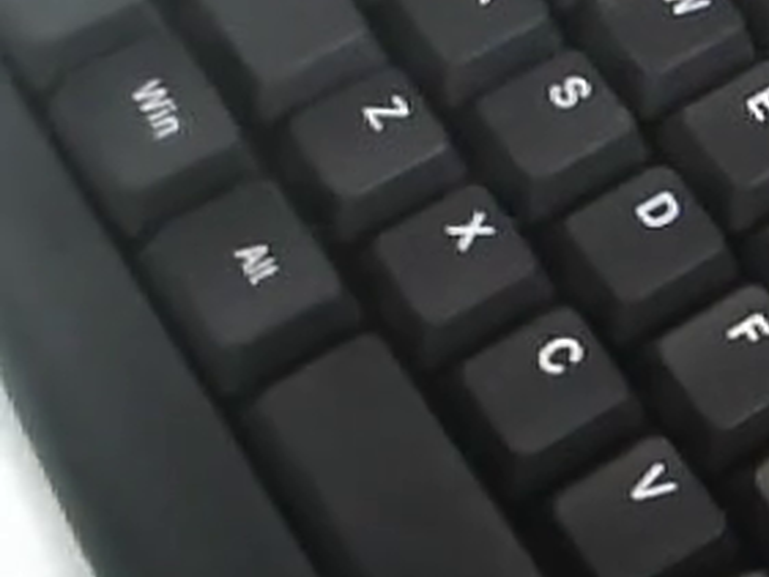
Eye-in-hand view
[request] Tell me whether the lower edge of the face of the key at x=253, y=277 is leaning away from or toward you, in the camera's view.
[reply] toward
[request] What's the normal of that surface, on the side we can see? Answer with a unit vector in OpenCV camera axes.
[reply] [-0.27, -0.45, -0.85]
